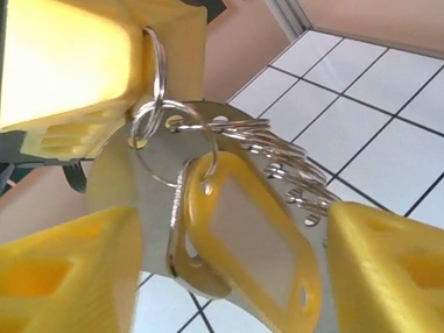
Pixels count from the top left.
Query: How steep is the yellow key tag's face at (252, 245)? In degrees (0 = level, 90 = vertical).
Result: 82°
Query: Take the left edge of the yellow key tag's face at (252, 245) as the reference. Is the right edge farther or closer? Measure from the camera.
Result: Farther
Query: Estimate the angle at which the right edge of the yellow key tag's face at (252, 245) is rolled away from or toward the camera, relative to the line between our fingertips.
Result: Away by 34°
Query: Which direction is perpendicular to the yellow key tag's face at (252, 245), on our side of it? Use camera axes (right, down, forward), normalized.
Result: (0.54, 0.04, -0.84)
